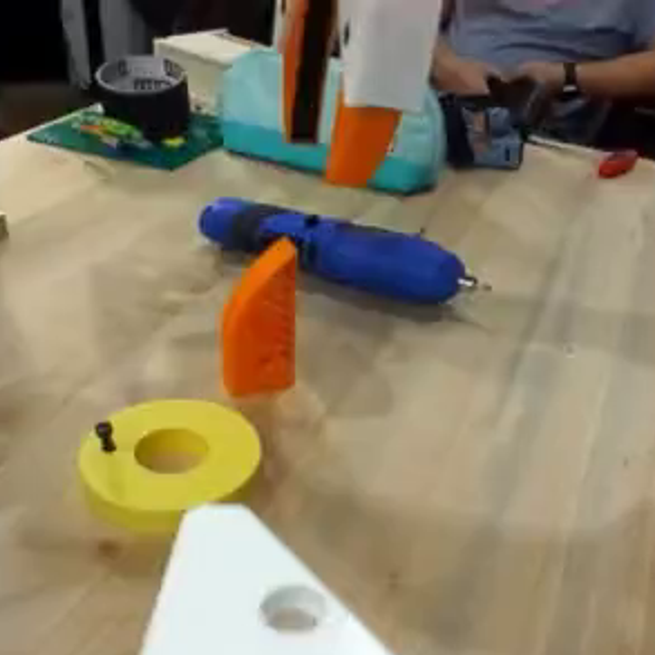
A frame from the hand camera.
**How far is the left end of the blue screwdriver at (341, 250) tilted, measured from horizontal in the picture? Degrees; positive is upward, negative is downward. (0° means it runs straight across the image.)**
16

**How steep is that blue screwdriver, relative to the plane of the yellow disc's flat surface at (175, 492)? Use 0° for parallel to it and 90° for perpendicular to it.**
1°.

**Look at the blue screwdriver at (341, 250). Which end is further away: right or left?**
Left.

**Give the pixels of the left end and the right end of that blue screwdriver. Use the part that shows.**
(202, 210) and (476, 288)

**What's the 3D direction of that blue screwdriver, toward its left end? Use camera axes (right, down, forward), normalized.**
[-0.87, -0.27, 0.41]

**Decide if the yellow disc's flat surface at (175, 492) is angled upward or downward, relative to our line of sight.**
Up.

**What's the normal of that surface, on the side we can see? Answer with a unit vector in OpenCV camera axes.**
[0.05, -0.86, -0.51]

